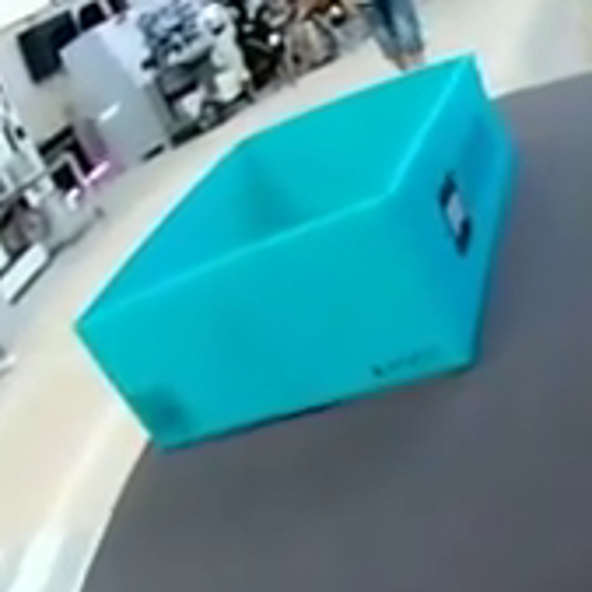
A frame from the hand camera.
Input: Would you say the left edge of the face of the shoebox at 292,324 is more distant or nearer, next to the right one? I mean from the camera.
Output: More distant
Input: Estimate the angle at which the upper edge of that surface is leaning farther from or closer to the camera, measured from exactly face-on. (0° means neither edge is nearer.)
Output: 38° closer to the camera
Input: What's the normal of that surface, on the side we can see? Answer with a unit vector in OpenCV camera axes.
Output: (-0.28, 0.56, -0.78)
